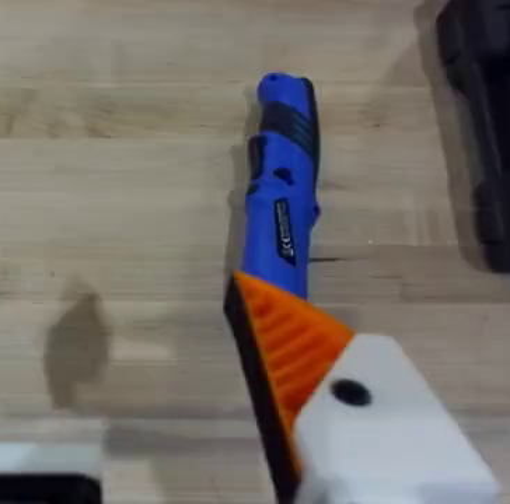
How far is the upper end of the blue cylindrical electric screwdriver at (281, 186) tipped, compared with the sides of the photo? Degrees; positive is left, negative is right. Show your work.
Ends: upper (292, 72); lower (271, 294)
Result: -6

